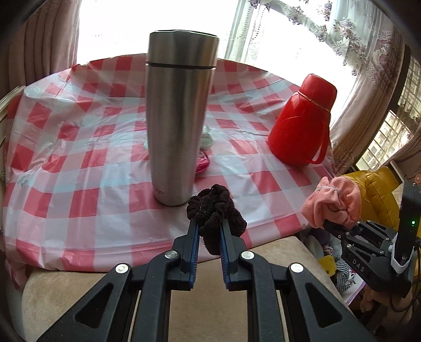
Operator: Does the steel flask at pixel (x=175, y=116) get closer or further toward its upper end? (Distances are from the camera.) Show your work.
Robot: Ends: upper (x=187, y=30); lower (x=171, y=206)
Axis, lower to upper (right, down, forward): x=0.20, y=-0.70, z=-0.69
Result: Closer.
